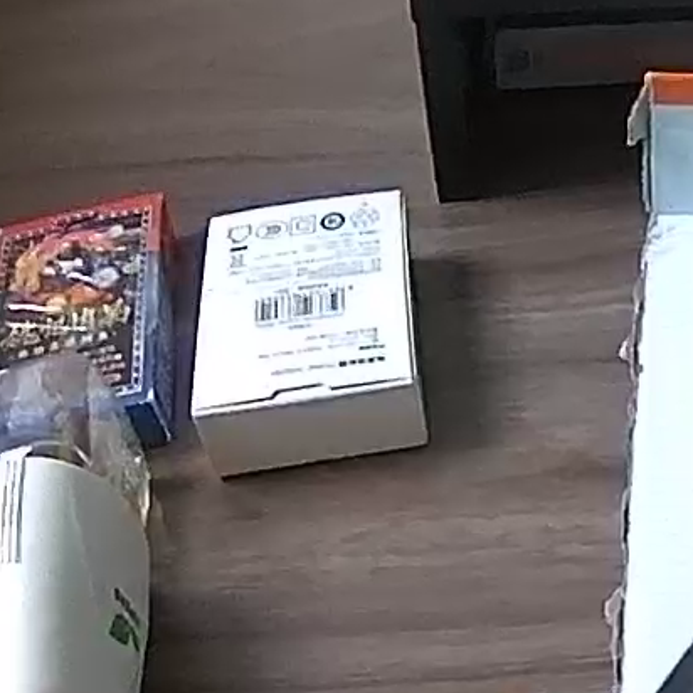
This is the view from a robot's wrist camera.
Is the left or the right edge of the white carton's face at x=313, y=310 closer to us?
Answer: Right
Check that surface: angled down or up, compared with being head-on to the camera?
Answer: Up
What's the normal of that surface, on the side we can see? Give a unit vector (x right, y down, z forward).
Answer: x=-0.18, y=-0.70, z=-0.69
